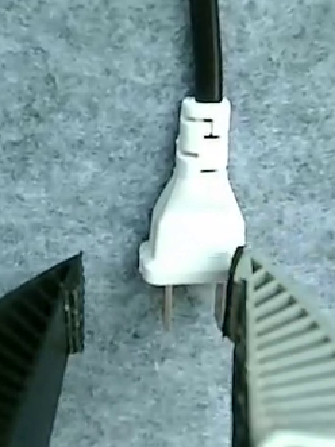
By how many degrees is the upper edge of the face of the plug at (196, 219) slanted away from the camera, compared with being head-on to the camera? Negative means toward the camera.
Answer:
-26
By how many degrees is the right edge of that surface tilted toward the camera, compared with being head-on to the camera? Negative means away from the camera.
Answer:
-11
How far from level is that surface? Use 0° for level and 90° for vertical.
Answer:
6°
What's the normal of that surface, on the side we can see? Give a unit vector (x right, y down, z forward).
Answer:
x=0.13, y=0.44, z=-0.89
